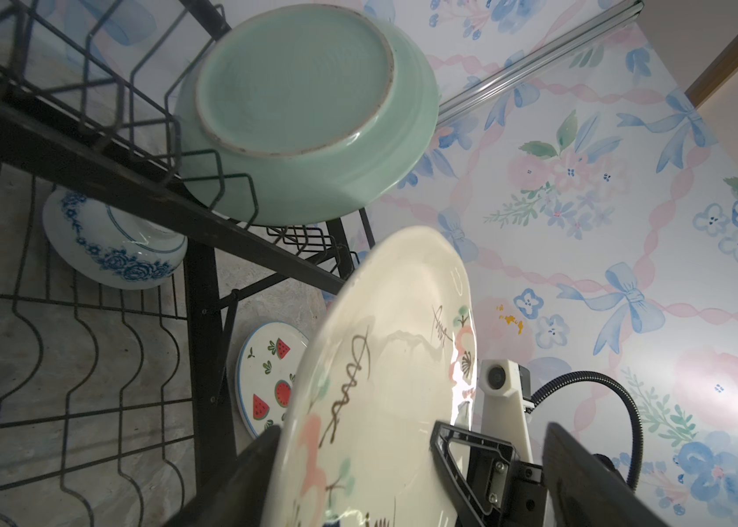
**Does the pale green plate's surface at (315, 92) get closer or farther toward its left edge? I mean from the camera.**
farther

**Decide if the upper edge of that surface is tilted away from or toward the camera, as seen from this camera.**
away

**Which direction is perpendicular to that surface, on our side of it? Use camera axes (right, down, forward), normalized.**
x=-0.14, y=-0.37, z=-0.92

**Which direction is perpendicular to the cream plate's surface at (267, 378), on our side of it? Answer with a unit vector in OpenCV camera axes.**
x=0.88, y=-0.38, z=-0.28

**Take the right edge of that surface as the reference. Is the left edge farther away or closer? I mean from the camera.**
closer

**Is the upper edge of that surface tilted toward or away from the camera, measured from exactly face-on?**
away

